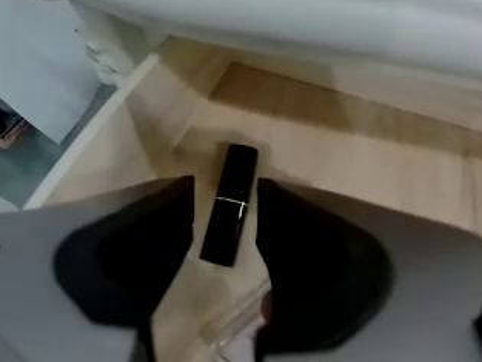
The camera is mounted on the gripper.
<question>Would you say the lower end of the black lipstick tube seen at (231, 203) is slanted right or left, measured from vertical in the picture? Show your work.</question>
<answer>Ends: lower (214, 263); upper (246, 146)
Result: left</answer>
